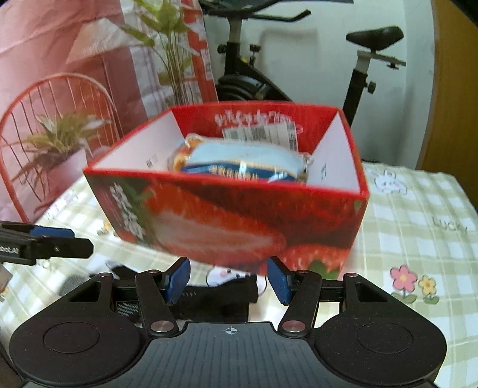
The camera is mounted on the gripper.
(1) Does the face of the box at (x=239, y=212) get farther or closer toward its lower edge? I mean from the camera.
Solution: Farther
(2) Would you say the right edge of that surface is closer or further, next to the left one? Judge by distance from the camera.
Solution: Closer
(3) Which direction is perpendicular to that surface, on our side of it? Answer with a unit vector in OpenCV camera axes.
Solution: [-0.31, 0.60, -0.74]
